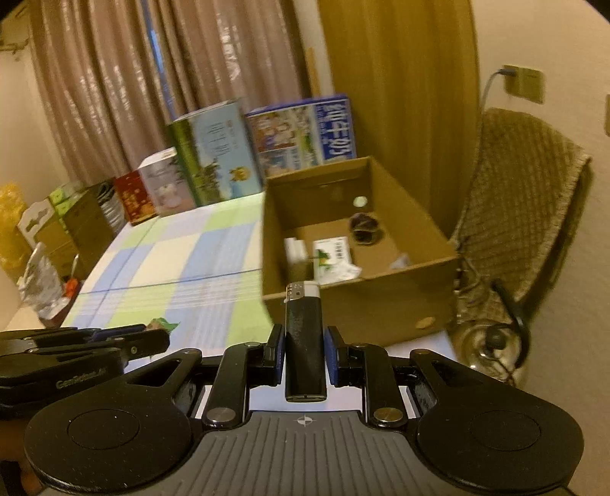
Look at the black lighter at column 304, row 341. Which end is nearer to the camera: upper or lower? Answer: the lower end
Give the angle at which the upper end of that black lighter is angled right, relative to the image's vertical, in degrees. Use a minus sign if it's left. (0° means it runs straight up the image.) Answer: -1
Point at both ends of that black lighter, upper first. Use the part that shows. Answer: column 303, row 281 and column 305, row 401
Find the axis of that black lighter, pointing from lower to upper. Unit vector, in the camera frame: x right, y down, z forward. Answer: x=-0.01, y=-0.77, z=0.63
